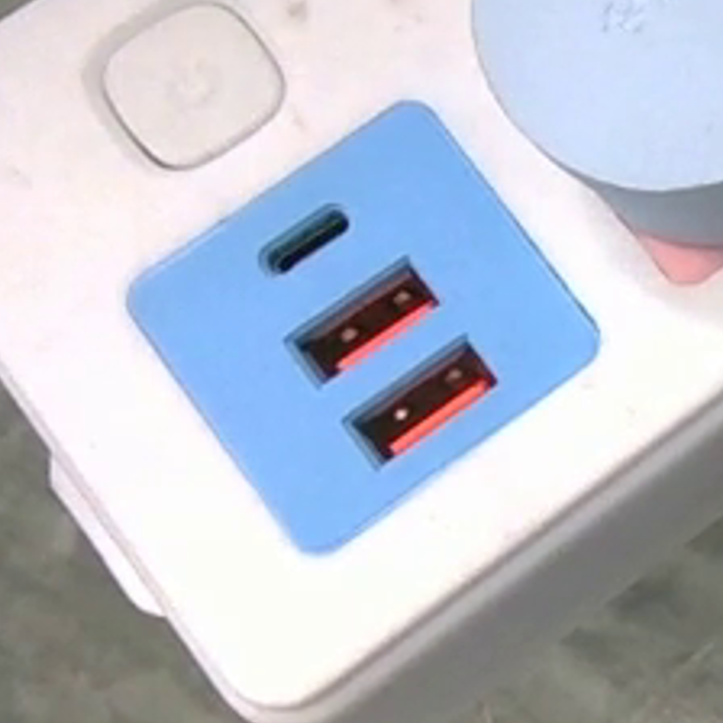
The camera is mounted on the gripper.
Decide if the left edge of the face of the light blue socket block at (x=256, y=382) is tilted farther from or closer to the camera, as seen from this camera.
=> farther
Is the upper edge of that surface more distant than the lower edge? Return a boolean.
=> true
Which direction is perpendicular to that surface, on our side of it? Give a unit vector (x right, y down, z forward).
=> (-0.44, -0.19, -0.88)
